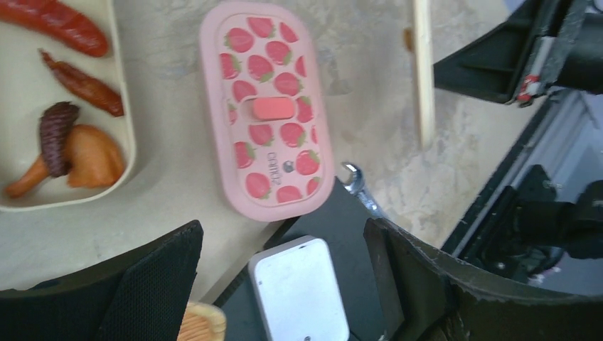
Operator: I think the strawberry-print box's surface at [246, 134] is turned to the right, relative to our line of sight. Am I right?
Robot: Yes.
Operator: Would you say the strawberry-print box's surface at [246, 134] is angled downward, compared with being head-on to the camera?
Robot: No.
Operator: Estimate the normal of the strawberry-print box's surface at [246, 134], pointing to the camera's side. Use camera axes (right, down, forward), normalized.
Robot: (0.40, -0.07, -0.91)
